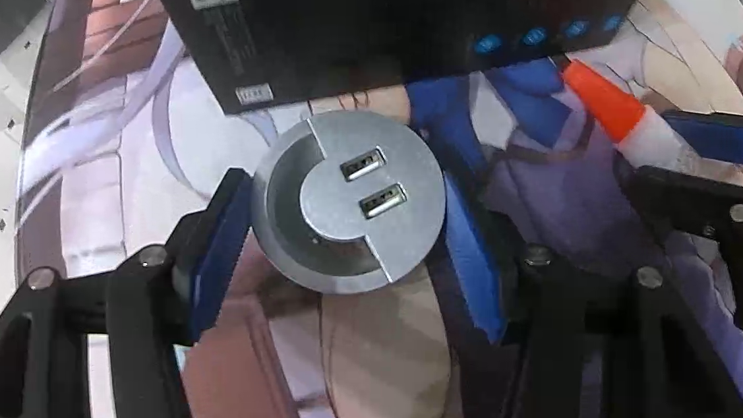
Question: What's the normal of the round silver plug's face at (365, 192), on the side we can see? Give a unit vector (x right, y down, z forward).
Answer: x=0.00, y=-0.21, z=-0.98

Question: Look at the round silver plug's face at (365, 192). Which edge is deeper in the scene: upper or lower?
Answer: Upper.

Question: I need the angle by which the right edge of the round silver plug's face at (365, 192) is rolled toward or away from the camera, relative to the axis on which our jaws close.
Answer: 5° toward.

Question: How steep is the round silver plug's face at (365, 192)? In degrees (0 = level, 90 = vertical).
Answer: 4°.

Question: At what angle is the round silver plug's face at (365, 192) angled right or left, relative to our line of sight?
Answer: 1° left.

